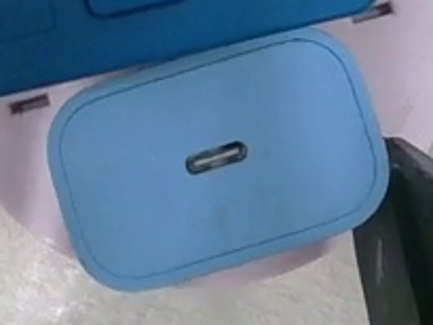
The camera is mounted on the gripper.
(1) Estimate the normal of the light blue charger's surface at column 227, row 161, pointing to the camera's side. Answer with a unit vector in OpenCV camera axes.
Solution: (0.00, 0.21, -0.98)
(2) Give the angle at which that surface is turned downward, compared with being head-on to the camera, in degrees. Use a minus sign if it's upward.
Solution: 12
